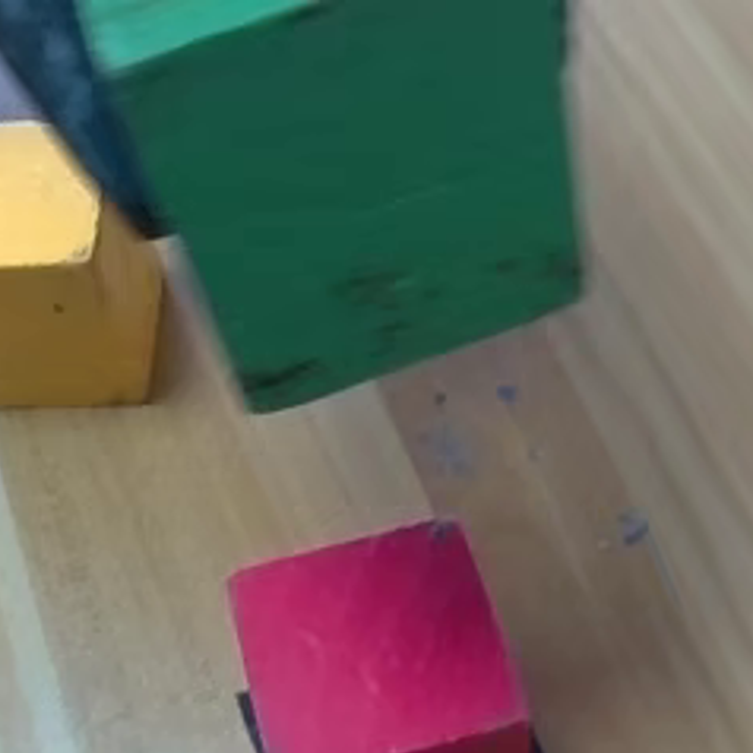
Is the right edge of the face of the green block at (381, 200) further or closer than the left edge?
further
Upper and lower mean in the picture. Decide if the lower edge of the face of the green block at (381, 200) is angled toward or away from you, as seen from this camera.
away from me
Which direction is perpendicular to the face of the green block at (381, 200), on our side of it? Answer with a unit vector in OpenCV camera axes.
x=0.24, y=0.68, z=-0.69
